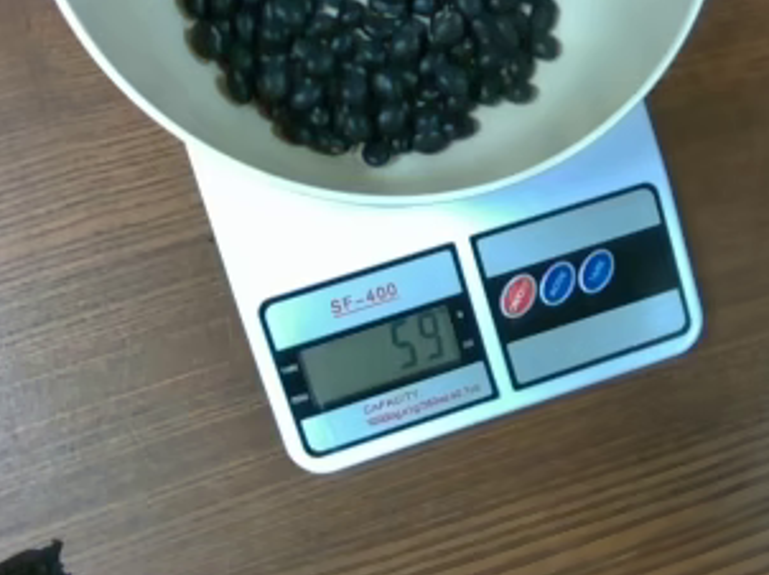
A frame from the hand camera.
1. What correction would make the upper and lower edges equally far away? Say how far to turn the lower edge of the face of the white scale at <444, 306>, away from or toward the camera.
Turn it toward the camera by 6°
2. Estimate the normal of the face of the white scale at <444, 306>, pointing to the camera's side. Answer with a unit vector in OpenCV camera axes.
(0.05, 0.08, -1.00)
